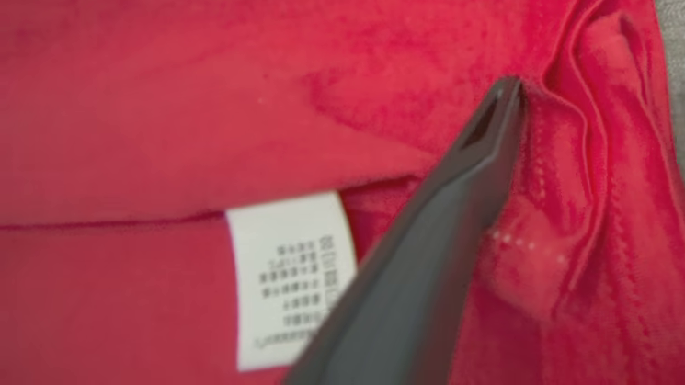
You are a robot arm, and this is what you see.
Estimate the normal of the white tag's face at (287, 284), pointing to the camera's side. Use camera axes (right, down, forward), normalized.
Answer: (-0.57, 0.01, -0.82)
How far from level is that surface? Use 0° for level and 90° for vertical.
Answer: 7 deg
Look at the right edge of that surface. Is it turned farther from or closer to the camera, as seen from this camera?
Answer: closer
